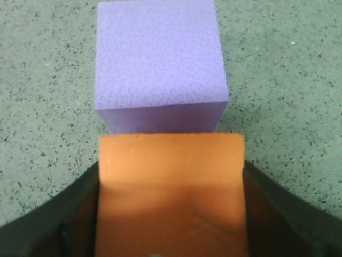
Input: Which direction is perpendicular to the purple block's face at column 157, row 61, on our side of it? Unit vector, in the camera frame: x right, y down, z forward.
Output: [-0.03, -0.32, -0.95]
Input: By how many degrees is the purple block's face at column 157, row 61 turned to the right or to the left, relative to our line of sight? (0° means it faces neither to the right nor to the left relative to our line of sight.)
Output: Left by 5 degrees.
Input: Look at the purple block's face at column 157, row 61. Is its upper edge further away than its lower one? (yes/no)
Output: Yes.
